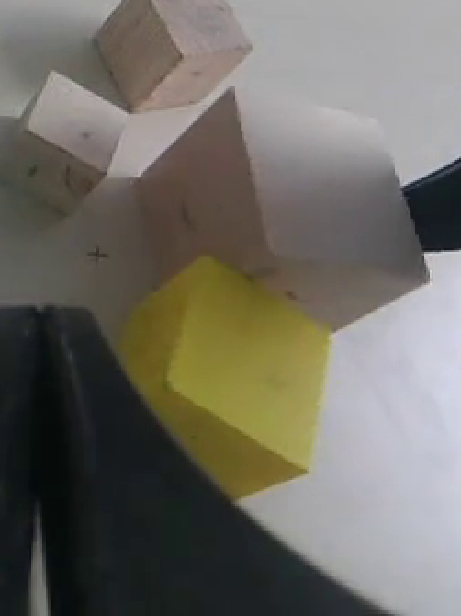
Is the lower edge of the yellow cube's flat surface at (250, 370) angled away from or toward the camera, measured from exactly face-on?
Toward
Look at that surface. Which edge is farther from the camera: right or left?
Right
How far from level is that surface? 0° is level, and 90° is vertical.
1°
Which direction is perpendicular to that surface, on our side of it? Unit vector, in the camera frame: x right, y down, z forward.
[0.56, -0.39, -0.74]
